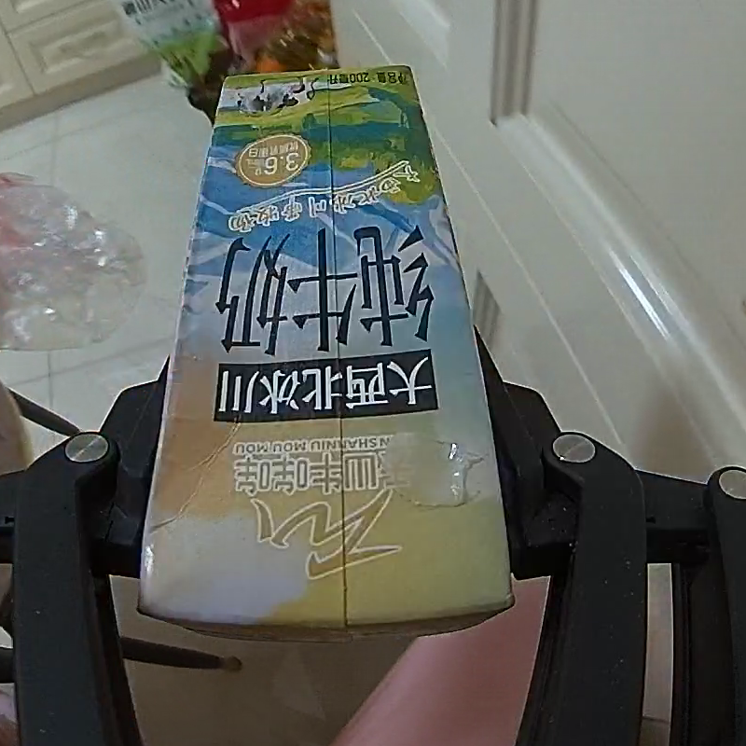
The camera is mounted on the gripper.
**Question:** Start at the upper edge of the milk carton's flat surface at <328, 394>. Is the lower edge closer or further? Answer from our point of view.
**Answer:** closer

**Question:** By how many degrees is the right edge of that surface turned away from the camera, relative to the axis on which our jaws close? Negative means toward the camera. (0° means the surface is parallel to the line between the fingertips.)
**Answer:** -3

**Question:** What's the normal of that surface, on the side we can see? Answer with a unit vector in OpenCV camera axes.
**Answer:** x=0.01, y=-0.47, z=-0.88

